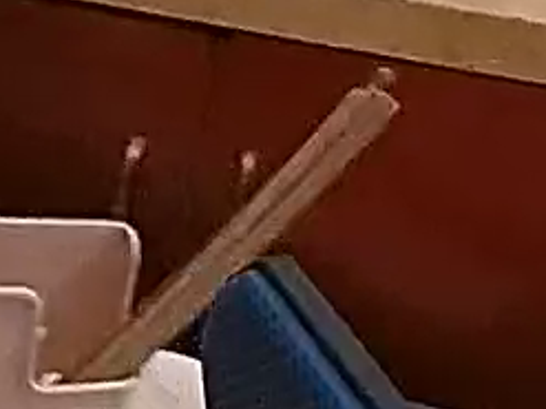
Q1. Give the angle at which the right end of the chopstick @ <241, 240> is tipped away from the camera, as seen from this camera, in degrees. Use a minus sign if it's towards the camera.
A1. -16

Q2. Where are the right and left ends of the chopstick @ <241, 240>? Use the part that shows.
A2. <396, 78> and <78, 394>

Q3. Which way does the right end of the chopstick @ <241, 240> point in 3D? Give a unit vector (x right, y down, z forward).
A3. x=0.69, y=-0.68, z=-0.24

